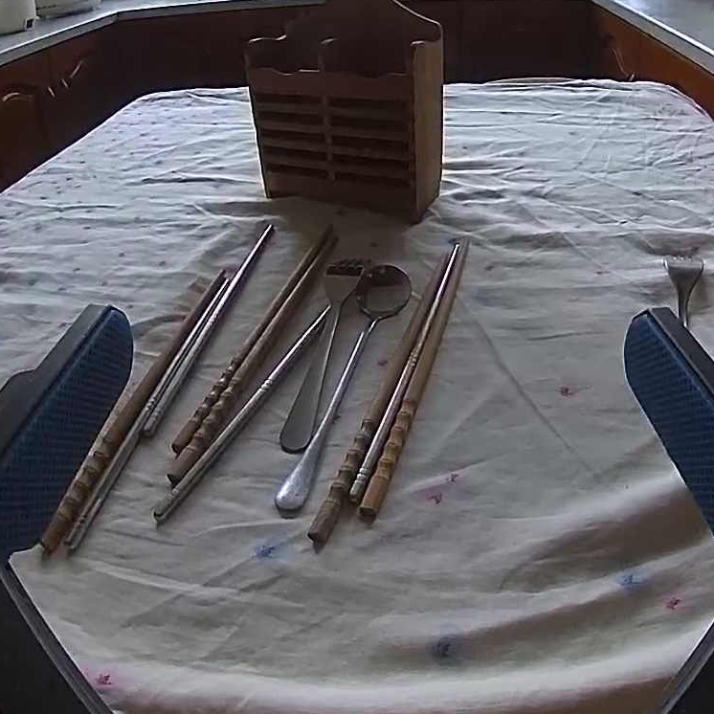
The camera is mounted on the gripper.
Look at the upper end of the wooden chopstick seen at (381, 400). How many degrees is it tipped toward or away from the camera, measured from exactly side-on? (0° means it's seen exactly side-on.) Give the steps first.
Ends: upper (447, 250); lower (311, 545)
Axis, lower to upper (right, down, forward): x=0.33, y=-0.63, z=0.70
Result: away by 46 degrees
